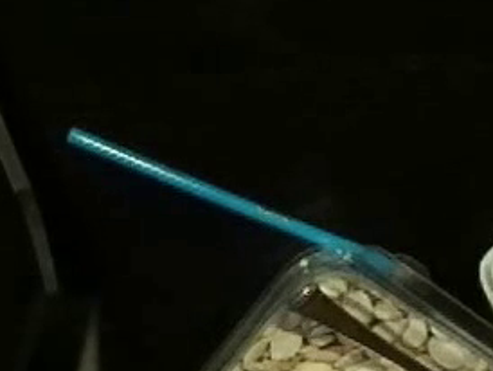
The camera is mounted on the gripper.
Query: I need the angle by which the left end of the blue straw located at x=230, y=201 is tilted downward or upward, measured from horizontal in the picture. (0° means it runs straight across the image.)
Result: up by 22 deg
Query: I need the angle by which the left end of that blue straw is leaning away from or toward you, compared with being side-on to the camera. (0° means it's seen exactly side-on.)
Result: toward by 6 deg
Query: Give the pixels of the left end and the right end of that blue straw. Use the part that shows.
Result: x=67, y=135 and x=393, y=268
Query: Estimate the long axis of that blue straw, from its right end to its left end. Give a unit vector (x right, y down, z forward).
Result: x=-0.92, y=-0.38, z=-0.11
